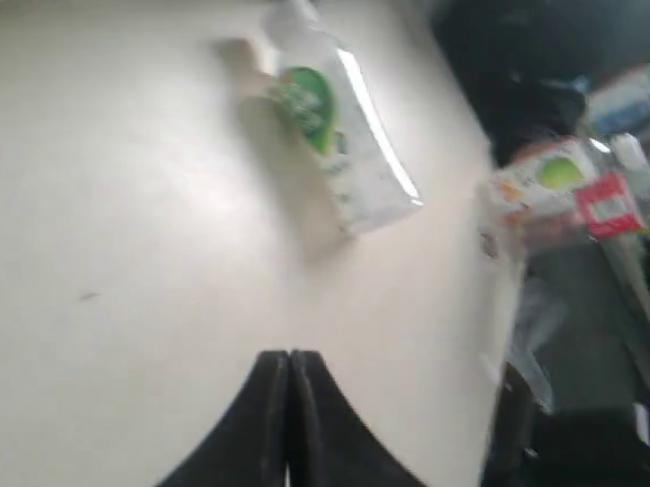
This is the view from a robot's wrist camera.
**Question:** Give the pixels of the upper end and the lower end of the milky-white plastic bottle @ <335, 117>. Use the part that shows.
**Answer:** <279, 2> and <388, 223>

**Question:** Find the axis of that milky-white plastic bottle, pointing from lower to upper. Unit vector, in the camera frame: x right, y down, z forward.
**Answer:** x=-0.45, y=-0.89, z=-0.06

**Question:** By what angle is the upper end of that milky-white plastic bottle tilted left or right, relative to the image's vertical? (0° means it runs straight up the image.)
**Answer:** left by 26 degrees

